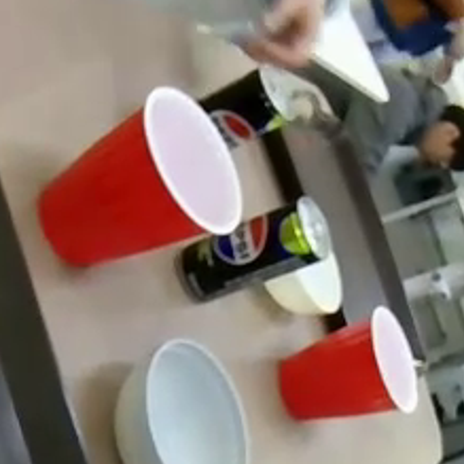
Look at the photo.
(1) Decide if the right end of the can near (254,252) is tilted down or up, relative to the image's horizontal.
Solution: up
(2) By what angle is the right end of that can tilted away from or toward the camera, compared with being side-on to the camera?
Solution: 25° toward the camera
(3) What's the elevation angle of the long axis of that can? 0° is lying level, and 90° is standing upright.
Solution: 89°
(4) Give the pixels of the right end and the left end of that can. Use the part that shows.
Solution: (326,224) and (182,281)
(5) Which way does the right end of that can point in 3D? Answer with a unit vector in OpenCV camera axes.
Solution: (0.83, -0.35, -0.44)
